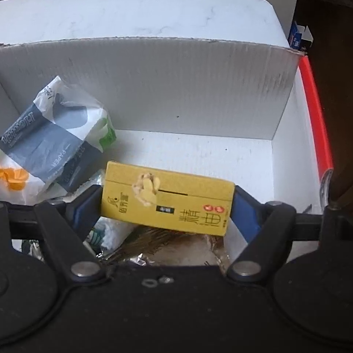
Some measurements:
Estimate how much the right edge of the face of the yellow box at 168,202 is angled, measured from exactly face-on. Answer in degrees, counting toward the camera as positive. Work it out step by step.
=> Normal (right, down, forward): [0.04, -0.03, -1.00]
Result: 0
